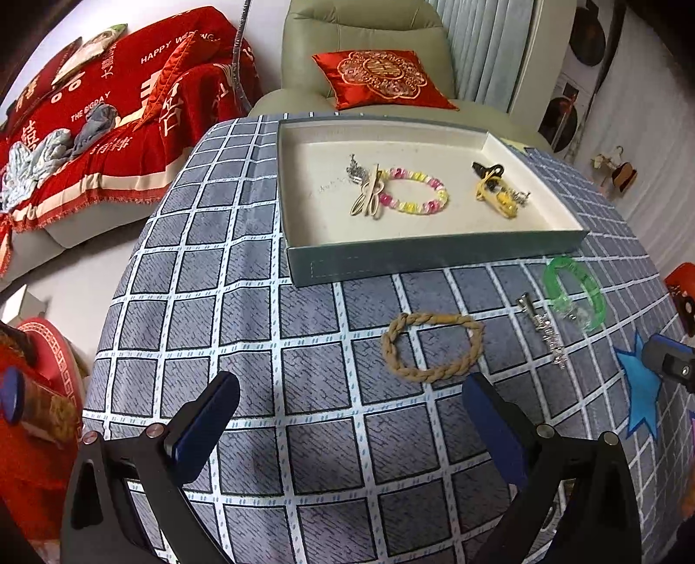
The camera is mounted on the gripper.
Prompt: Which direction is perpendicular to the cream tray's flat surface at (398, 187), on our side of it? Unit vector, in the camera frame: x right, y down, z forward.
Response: (0.06, -0.59, -0.80)

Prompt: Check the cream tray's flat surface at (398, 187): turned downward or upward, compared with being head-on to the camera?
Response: Upward.

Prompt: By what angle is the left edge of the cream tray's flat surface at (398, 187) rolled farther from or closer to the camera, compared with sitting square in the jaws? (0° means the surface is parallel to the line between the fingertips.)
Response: Closer to the camera by 3 deg.

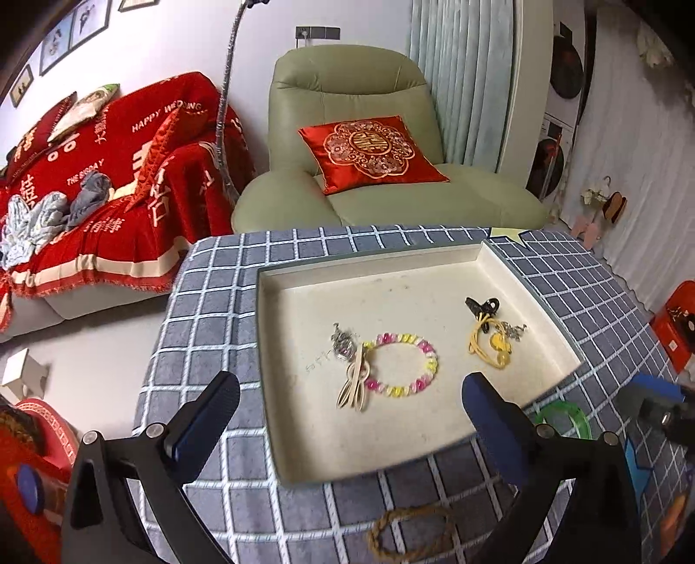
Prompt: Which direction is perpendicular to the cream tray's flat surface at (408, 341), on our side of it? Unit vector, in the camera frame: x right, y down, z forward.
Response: (0.03, -0.75, -0.66)

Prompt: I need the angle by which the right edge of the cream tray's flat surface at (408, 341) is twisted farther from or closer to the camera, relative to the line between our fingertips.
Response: Farther from the camera by 1 deg.

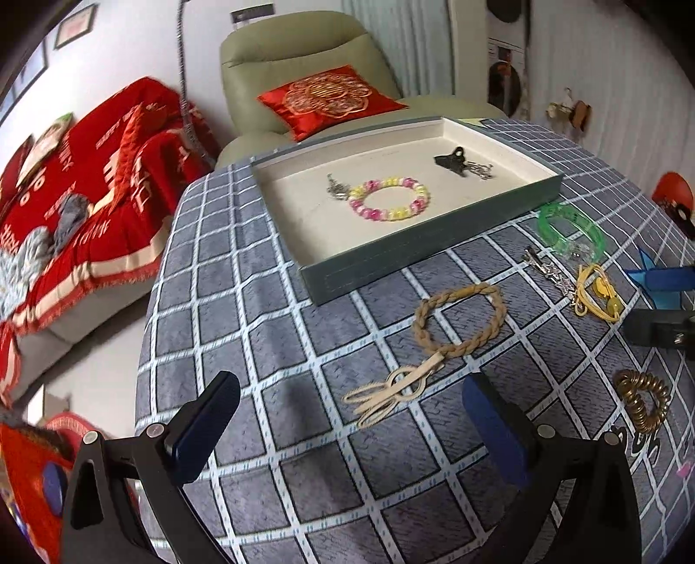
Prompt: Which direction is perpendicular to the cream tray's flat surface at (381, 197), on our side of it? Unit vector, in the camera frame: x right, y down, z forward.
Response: (-0.13, -0.66, -0.74)

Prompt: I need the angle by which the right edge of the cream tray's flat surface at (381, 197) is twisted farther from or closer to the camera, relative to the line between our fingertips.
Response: Closer to the camera by 8 deg.

